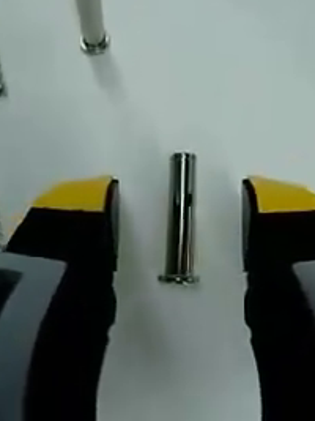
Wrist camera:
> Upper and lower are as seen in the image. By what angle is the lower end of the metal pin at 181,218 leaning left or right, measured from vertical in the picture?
1° left
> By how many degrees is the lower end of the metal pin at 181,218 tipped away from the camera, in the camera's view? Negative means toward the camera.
-3
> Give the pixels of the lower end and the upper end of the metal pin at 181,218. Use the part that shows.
179,284 and 182,152
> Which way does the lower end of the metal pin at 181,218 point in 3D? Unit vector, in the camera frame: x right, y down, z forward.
[-0.04, 1.00, -0.07]
